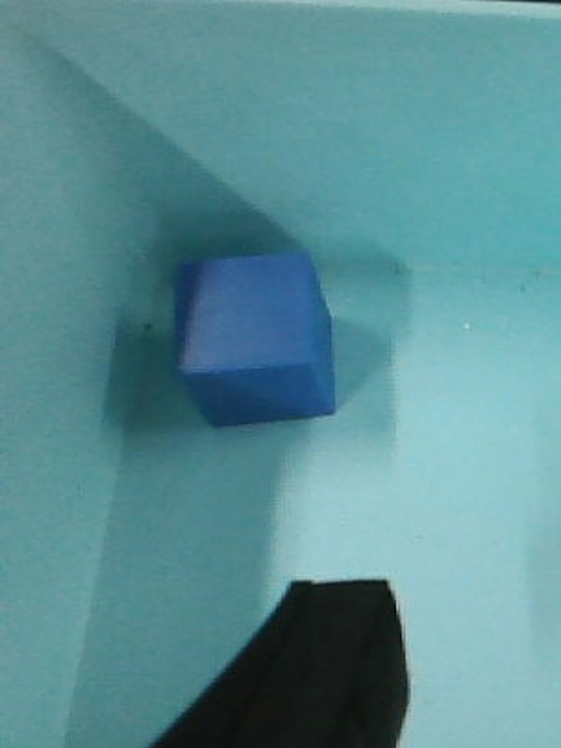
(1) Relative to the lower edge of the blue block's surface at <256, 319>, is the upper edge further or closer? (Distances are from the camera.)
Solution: Further
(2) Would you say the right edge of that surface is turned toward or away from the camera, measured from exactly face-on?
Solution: Toward
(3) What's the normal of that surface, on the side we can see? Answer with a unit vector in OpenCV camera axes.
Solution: [-0.19, -0.44, -0.88]
